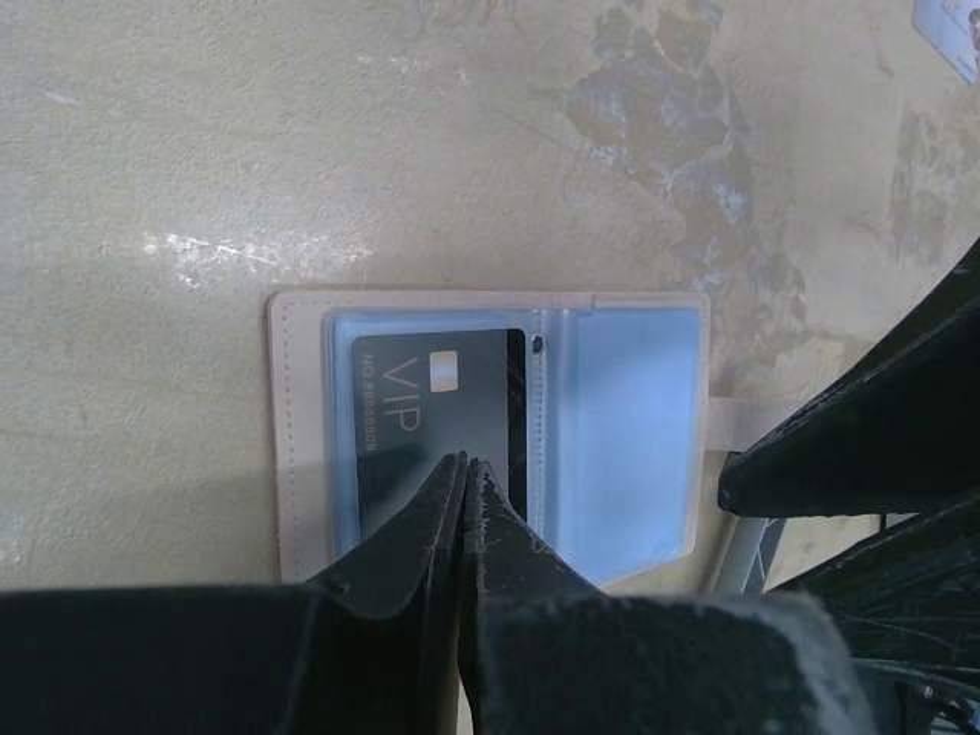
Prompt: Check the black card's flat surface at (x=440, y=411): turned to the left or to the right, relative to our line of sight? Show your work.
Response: Normal (right, down, forward): [0.55, 0.09, -0.83]
Result: To the right

